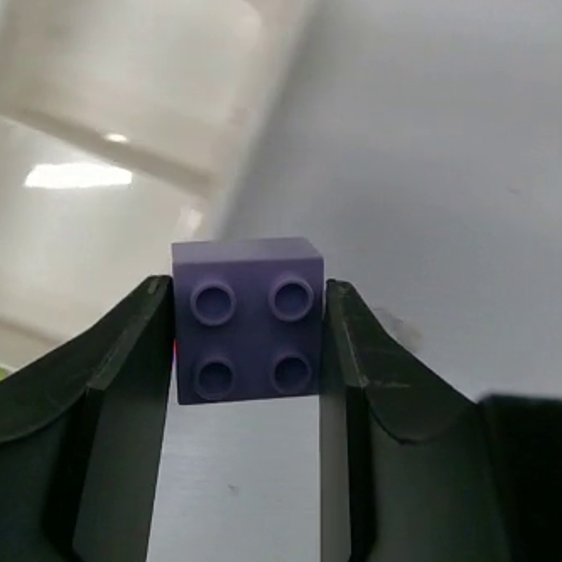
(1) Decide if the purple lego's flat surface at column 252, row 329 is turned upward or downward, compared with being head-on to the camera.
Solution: Down.
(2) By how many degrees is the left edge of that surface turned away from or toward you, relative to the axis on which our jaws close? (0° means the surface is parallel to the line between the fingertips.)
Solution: 5 degrees toward.
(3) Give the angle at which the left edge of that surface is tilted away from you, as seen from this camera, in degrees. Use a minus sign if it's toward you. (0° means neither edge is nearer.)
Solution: -4
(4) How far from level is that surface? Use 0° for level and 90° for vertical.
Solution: 1 degree.
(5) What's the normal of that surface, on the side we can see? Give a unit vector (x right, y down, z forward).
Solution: x=0.11, y=0.24, z=-0.96
